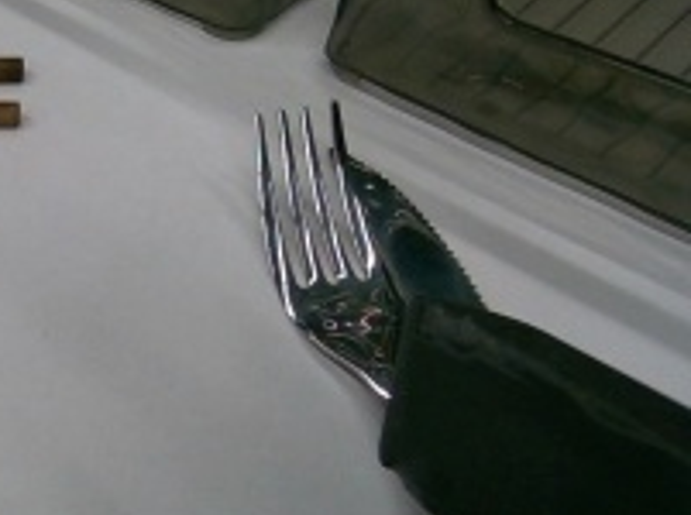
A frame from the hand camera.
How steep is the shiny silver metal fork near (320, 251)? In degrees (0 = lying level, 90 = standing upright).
2 degrees
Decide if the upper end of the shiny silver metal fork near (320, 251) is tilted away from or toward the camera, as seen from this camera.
away from the camera
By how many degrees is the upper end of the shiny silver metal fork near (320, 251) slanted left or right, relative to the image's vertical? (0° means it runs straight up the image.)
23 degrees left
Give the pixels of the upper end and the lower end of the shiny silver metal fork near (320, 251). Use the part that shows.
(262, 113) and (381, 397)
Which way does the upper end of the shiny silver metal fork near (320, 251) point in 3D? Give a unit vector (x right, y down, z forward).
(-0.30, -0.75, 0.59)
